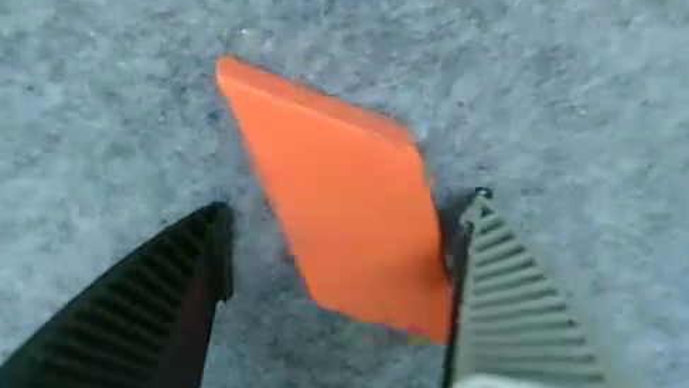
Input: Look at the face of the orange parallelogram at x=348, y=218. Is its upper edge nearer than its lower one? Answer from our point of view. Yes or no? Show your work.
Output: Normal (right, down, forward): (0.08, 0.60, -0.80)
Result: yes
